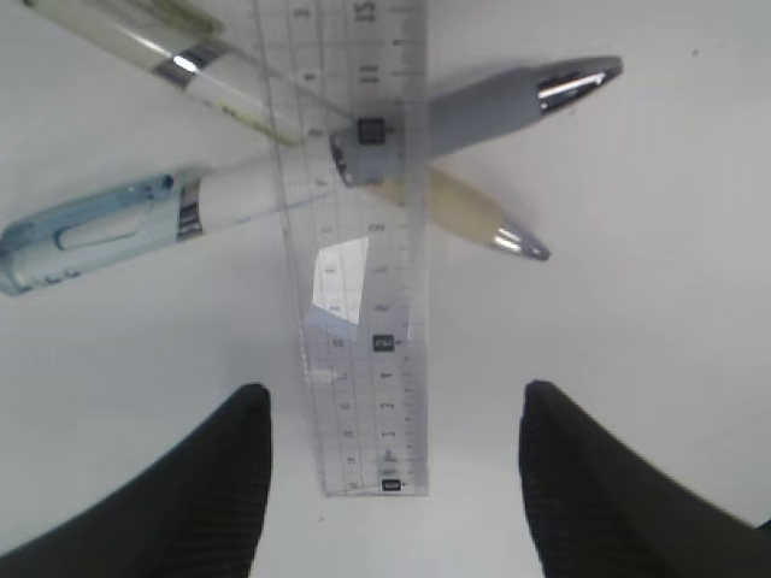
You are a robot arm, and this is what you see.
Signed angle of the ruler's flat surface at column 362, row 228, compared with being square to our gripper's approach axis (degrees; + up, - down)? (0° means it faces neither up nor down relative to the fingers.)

-12

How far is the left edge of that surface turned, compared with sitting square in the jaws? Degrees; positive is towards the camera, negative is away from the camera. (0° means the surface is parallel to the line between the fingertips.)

-3

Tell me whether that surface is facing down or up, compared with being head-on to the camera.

Down.

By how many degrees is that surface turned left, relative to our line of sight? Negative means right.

6

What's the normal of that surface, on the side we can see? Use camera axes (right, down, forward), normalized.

[-0.06, 0.57, -0.82]

